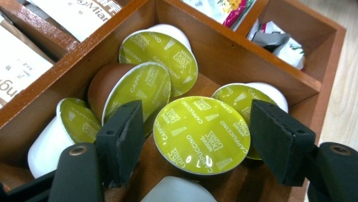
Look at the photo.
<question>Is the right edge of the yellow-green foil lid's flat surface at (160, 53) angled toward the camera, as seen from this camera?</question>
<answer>yes</answer>
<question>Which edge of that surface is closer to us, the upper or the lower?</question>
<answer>upper</answer>
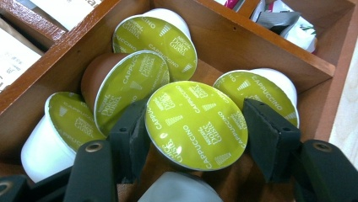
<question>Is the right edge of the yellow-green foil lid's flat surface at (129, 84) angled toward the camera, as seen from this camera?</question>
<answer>no</answer>
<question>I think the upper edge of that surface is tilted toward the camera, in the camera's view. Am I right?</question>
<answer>yes</answer>
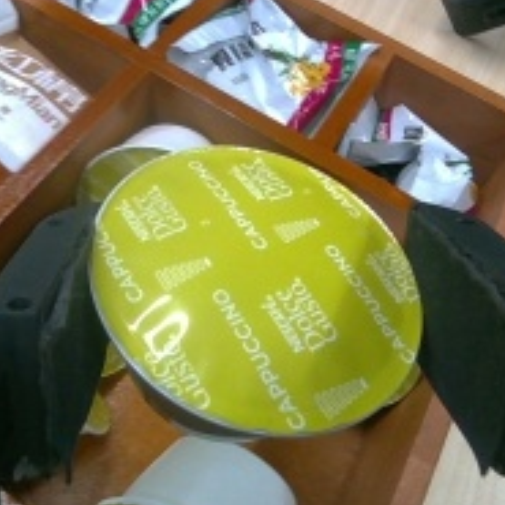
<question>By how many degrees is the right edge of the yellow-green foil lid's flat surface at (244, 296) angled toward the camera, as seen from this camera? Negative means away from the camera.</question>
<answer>-10</answer>
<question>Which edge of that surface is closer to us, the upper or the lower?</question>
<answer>lower</answer>
